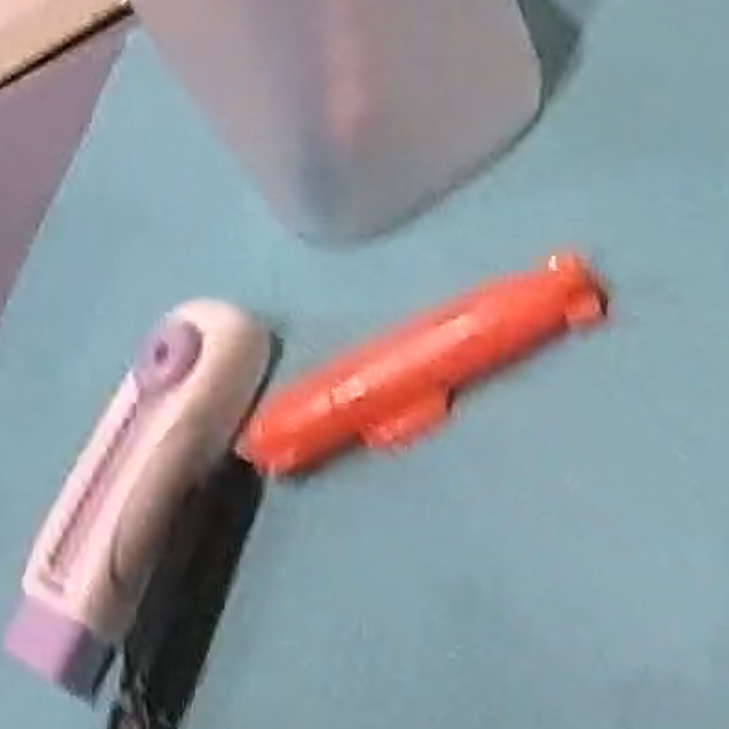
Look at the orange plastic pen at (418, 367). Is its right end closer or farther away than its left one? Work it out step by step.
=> Ends: right (597, 274); left (245, 466)
Axis, left to right (right, down, forward): x=0.87, y=-0.45, z=-0.21
Result: closer
